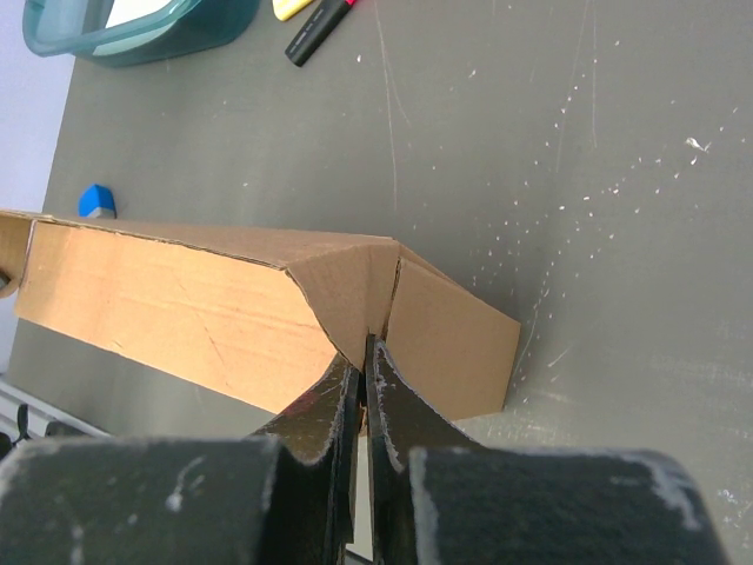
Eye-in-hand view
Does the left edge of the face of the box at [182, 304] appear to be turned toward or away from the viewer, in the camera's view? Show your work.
Normal (right, down, forward): x=-0.49, y=-0.14, z=-0.86
Result: away from the viewer
